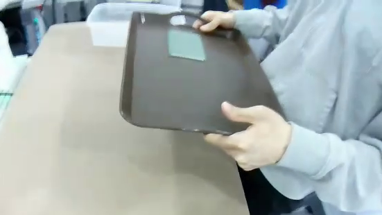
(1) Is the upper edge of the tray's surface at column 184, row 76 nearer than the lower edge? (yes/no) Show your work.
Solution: Normal (right, down, forward): (0.24, -0.71, -0.66)
Result: No
